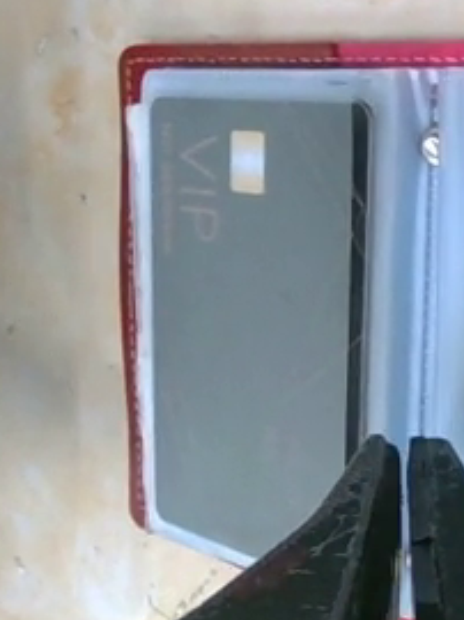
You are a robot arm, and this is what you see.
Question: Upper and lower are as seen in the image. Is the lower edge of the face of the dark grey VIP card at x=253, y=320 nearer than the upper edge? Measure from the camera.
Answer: no

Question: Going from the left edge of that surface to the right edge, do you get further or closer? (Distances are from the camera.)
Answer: closer

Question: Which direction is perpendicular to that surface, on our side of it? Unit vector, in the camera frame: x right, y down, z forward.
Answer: (-0.73, 0.13, -0.68)

